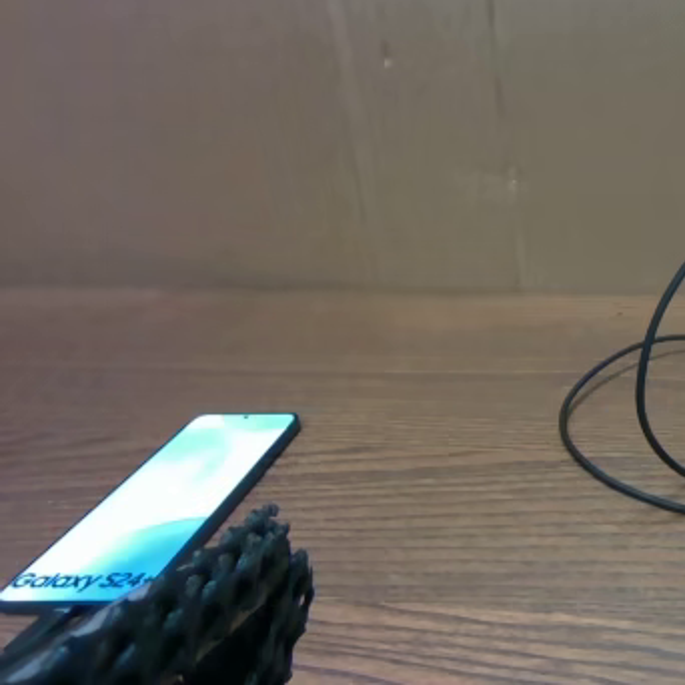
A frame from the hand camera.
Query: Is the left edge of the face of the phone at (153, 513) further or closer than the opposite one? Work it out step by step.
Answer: Normal (right, down, forward): x=-0.23, y=-0.88, z=-0.42
Result: further
